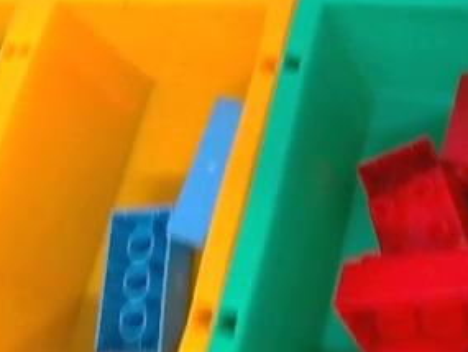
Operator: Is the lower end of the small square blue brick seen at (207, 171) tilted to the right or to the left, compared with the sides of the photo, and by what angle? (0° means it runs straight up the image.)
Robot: 18 degrees to the left
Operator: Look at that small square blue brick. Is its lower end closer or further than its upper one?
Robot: closer
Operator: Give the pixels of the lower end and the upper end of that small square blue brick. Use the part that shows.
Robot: (183, 245) and (231, 99)
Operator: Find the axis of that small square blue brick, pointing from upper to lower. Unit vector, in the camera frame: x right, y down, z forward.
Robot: x=-0.29, y=0.93, z=-0.22
